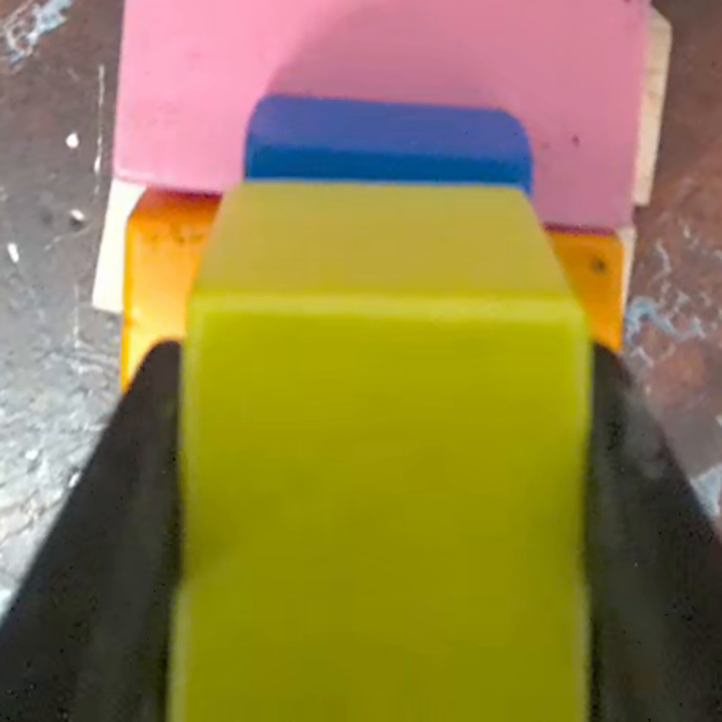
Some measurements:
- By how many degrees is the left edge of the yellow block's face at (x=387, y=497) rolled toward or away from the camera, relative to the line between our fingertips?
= 1 deg toward the camera
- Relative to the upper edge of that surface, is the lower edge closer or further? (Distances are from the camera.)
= further
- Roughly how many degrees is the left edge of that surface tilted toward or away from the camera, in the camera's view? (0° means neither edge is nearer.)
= 3 deg toward the camera
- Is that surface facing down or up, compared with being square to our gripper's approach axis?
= up
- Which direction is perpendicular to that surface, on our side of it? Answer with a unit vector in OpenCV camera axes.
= [0.03, 0.39, -0.92]
